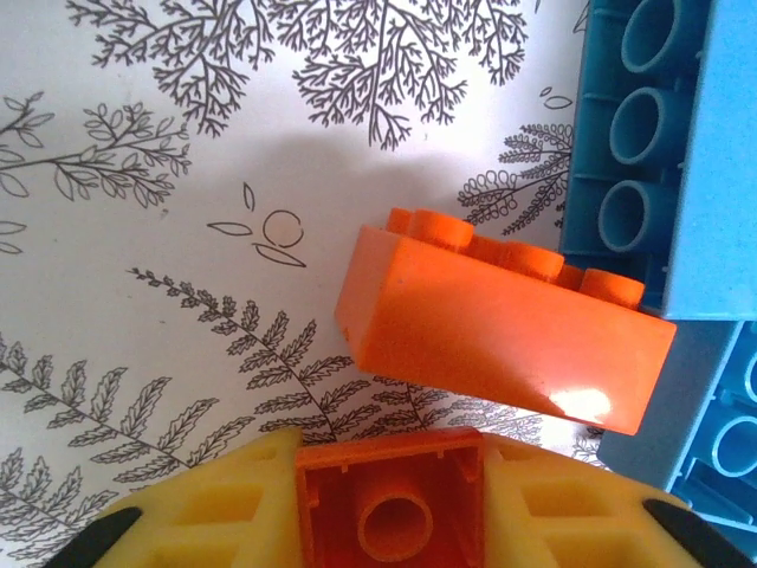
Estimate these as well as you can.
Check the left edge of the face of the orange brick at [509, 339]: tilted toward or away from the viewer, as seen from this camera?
toward

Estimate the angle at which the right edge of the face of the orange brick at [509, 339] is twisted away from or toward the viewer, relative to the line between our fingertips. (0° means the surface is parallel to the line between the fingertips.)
away by 12 degrees

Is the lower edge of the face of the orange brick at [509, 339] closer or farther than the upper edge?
farther

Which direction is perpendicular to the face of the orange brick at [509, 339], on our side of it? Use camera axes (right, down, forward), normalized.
(0.18, 0.18, -0.97)

